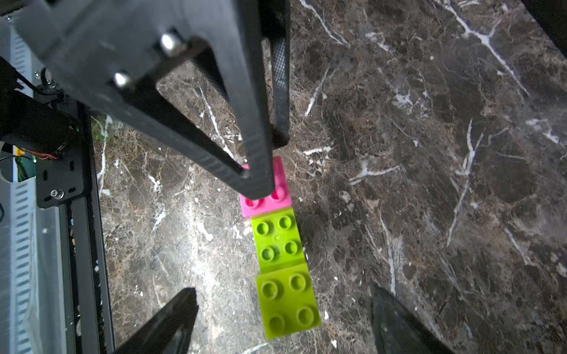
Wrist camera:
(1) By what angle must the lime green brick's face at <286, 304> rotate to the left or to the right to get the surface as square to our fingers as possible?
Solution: Turn it 4° right.
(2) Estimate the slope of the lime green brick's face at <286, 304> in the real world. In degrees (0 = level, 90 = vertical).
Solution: 4°.
